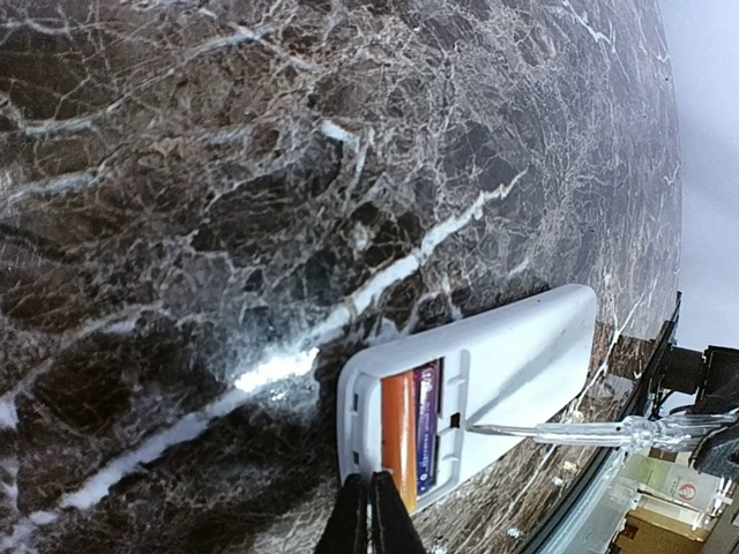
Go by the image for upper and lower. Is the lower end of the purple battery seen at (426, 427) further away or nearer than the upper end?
Further away.
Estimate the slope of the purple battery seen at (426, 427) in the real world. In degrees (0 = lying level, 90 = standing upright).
0 degrees.
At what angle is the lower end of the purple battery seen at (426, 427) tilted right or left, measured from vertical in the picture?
Left by 2 degrees.
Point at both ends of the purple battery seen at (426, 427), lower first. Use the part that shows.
(423, 493) and (428, 360)
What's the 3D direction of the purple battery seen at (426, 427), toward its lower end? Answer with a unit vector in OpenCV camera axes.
x=0.04, y=0.98, z=0.18
